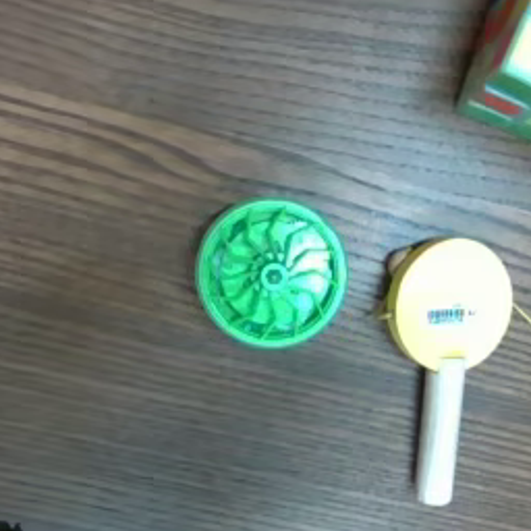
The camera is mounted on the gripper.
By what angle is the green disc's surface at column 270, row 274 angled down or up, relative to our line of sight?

Down by 3 degrees.

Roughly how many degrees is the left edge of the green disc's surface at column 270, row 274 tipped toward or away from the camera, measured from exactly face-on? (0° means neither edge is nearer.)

Toward the camera by 2 degrees.

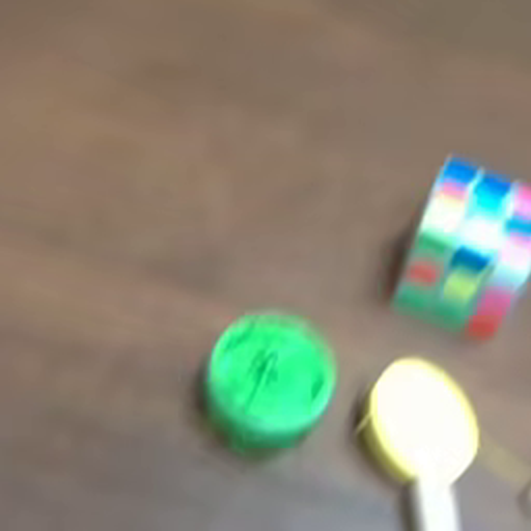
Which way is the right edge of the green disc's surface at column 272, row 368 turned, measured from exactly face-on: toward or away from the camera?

Away from the camera.

